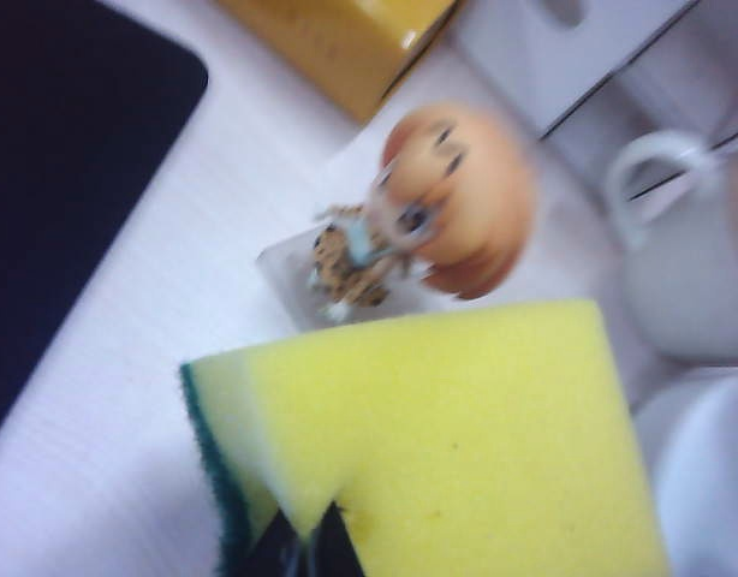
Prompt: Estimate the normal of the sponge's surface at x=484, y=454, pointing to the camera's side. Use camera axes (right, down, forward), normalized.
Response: (0.46, -0.29, -0.84)

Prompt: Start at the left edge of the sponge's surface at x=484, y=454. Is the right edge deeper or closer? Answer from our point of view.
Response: Deeper

